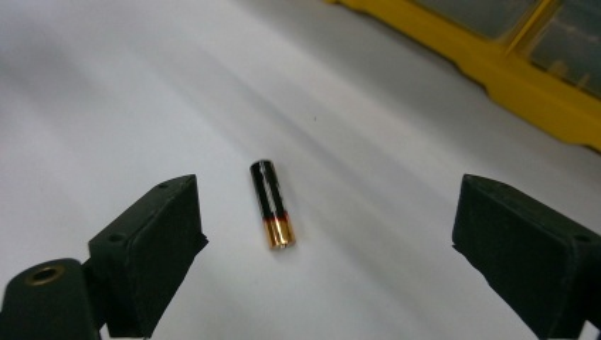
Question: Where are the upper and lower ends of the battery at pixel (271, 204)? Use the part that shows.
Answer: (260, 160) and (283, 248)

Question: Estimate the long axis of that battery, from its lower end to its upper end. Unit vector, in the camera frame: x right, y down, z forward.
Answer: x=-0.28, y=-0.87, z=0.40

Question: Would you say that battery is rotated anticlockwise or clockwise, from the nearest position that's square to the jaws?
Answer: Anticlockwise.

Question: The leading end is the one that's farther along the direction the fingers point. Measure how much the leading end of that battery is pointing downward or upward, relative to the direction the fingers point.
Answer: 47 deg upward.

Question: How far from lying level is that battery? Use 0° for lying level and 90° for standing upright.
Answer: 2 deg.

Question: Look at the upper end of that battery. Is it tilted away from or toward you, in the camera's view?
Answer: Away from me.

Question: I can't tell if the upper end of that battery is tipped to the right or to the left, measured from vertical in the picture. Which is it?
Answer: To the left.

